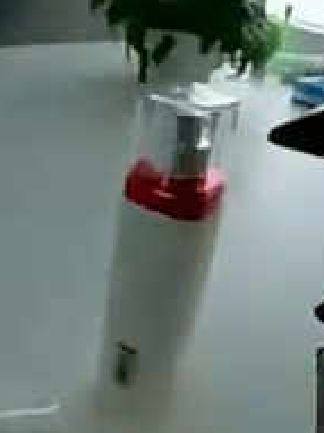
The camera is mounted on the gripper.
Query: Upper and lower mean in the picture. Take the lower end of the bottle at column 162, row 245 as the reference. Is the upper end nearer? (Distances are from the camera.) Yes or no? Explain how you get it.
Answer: Ends: upper column 186, row 82; lower column 134, row 406
Axis, lower to upper (right, down, forward): x=0.14, y=-0.92, z=-0.38
Result: Yes
